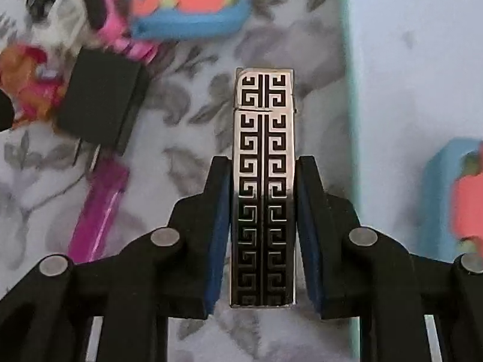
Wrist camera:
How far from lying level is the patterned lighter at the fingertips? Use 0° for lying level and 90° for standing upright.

8 degrees.

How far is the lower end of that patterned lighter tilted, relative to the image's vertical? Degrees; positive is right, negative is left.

0

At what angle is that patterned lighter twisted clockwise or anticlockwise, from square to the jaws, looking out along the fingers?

1 degree anticlockwise.

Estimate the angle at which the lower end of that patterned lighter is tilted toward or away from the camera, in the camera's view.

3 degrees toward.

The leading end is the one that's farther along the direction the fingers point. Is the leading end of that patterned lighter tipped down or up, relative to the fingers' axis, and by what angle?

54 degrees up.

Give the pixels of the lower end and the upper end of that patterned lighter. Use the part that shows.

(x=262, y=306) and (x=260, y=69)

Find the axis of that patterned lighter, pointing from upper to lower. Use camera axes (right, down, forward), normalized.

[0.00, 1.00, -0.07]

